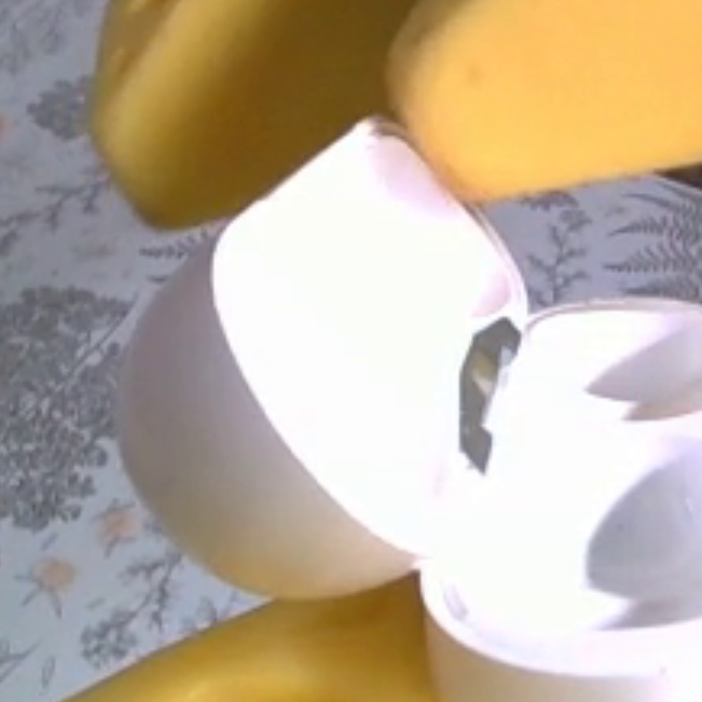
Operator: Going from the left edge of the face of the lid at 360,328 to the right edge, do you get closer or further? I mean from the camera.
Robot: Further.
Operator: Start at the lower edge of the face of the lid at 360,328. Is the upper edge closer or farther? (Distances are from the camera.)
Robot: Farther.
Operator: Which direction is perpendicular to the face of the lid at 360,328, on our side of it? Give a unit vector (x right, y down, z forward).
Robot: [0.72, -0.55, -0.42]
